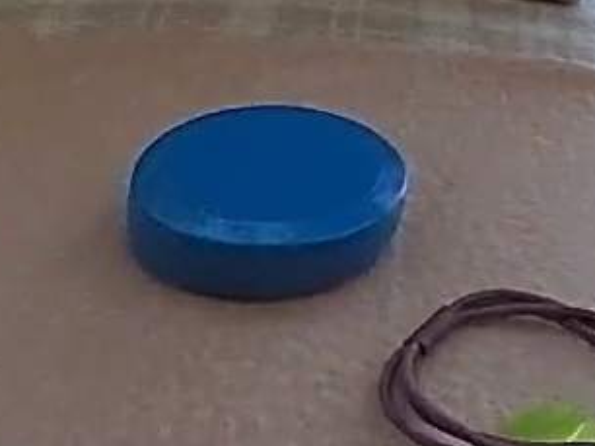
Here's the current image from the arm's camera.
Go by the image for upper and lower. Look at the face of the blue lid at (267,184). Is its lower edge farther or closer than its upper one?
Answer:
closer
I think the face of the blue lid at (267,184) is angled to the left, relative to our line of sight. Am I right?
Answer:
no
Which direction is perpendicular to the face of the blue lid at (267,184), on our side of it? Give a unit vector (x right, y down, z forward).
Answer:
x=0.10, y=-0.81, z=-0.58
